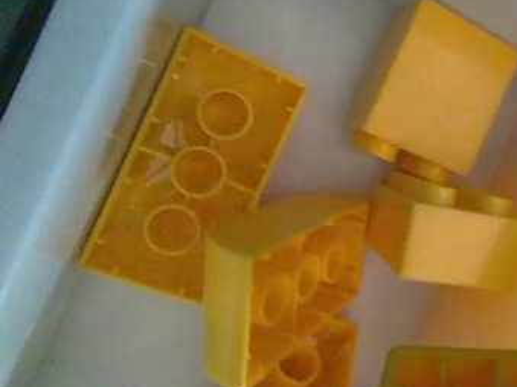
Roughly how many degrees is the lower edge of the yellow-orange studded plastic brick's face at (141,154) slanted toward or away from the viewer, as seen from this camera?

away by 4°

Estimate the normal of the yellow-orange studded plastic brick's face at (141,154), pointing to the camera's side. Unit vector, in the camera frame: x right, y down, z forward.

[0.01, 0.12, -0.99]

